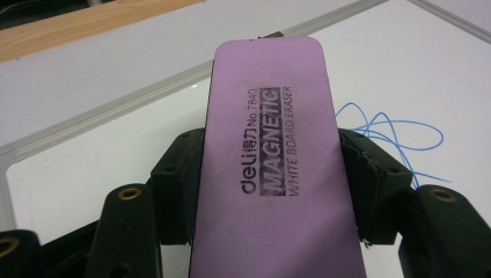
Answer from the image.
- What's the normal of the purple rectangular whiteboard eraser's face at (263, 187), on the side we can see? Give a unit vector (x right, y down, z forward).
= (-0.05, -0.43, -0.90)
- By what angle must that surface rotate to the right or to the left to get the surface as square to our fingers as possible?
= turn it 4 degrees right
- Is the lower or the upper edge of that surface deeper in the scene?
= upper
